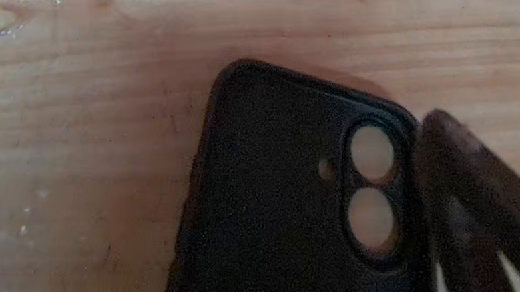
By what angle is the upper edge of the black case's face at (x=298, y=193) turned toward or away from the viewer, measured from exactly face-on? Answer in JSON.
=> {"direction": "away", "degrees": 4}
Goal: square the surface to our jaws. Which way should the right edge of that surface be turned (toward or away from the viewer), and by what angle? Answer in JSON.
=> {"turn": "toward", "degrees": 9}
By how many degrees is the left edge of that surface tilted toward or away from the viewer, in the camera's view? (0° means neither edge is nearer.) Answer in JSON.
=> {"direction": "toward", "degrees": 19}
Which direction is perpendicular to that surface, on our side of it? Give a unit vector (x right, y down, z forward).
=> x=0.26, y=-0.12, z=-0.96
